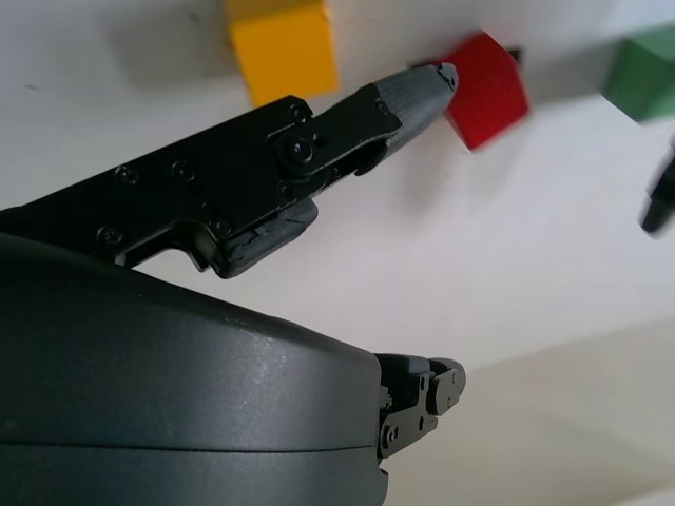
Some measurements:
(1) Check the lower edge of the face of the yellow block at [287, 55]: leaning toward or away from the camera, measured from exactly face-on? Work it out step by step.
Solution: Normal (right, down, forward): x=0.23, y=0.74, z=-0.64
Result: away
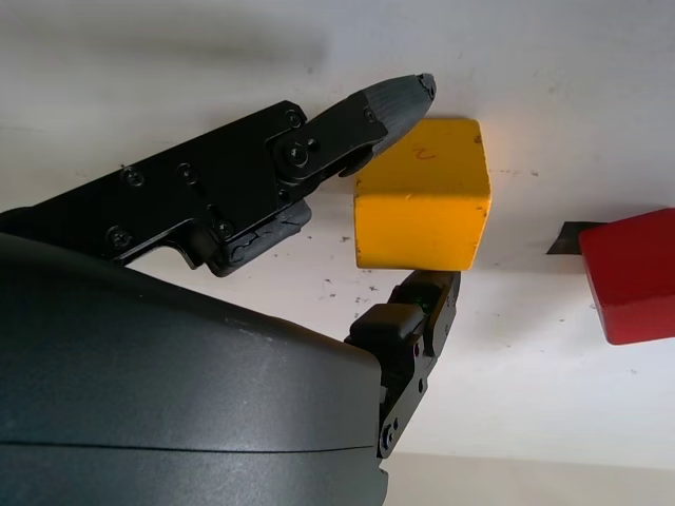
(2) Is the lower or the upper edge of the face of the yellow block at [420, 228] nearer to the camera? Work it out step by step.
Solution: Normal (right, down, forward): x=-0.08, y=0.78, z=-0.62
Result: upper
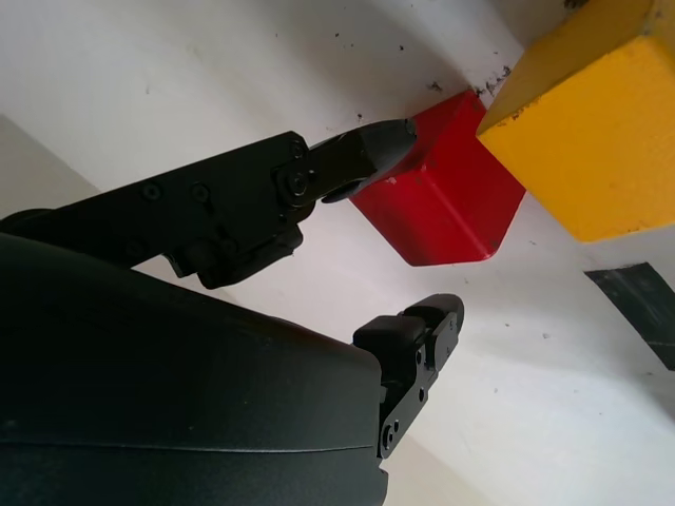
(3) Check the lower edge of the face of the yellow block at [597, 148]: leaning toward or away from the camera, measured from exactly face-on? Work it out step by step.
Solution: Normal (right, down, forward): x=-0.53, y=0.74, z=-0.42
Result: away
